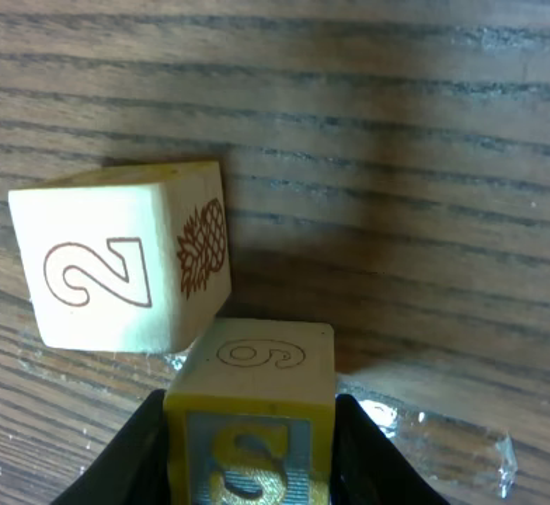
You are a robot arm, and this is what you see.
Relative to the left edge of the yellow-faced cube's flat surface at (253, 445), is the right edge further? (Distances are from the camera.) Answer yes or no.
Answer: No.
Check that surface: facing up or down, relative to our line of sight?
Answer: Down.
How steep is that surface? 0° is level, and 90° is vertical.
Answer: 10 degrees.
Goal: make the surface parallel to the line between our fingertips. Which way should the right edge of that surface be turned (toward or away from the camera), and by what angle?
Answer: Turn it away from the camera by 6 degrees.
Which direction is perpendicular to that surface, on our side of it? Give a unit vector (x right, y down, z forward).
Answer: [-0.09, 0.16, -0.98]
